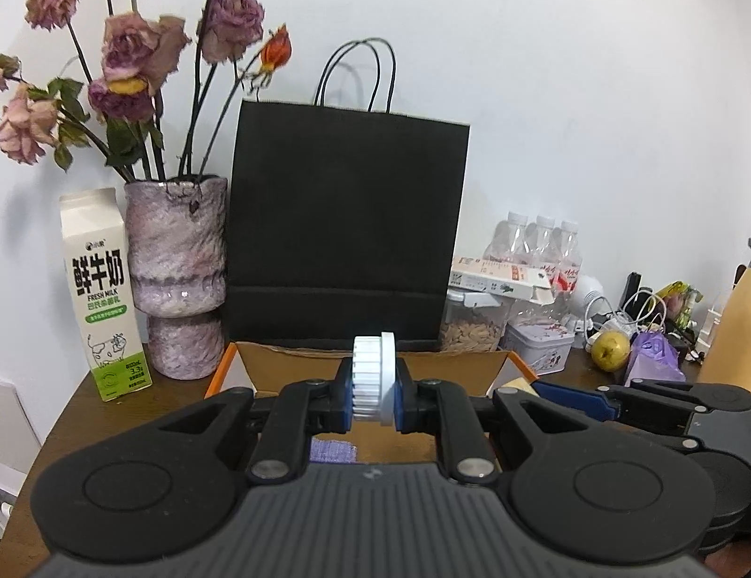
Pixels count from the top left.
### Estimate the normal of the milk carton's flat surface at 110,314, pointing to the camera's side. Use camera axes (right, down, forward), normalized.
(0.79, 0.27, -0.56)

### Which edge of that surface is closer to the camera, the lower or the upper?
upper

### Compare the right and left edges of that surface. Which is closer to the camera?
left

